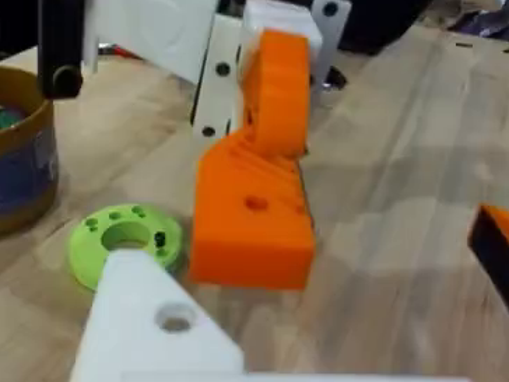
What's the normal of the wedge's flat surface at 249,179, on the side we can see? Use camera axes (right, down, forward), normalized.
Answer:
(0.16, -0.82, -0.55)
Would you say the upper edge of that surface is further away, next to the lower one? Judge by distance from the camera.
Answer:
Yes
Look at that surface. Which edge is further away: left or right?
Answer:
The right edge
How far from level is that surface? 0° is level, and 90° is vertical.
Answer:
6°
